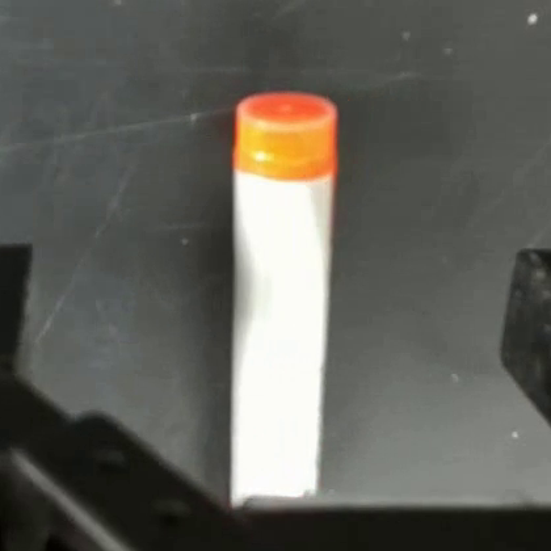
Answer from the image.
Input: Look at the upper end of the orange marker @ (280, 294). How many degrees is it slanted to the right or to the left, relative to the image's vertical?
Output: 2 degrees right.
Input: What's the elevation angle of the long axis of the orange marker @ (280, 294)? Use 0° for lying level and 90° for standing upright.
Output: 0 degrees.
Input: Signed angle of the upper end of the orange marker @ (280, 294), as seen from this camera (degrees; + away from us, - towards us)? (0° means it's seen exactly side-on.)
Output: -33
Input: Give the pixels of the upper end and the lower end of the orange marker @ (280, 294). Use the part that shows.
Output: (287, 92) and (273, 506)
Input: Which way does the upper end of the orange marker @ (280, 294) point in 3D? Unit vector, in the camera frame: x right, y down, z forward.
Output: x=0.03, y=-0.86, z=-0.51
